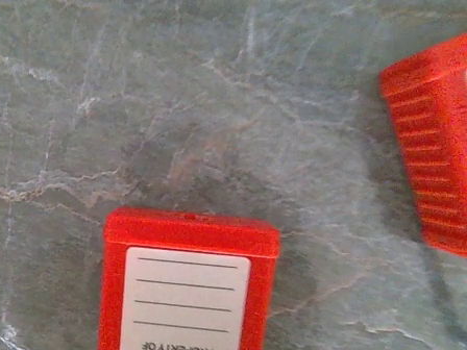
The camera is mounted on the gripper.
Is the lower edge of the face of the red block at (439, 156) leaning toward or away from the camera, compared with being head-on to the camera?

Away.

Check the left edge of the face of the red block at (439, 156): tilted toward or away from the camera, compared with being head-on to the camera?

Away.

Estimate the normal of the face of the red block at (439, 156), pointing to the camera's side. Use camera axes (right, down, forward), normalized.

x=-0.91, y=0.34, z=-0.21

